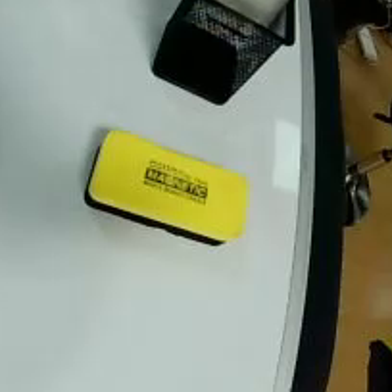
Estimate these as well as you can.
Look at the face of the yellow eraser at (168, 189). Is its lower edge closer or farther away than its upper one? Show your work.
Normal (right, down, forward): x=0.37, y=-0.29, z=-0.88
Result: Closer.

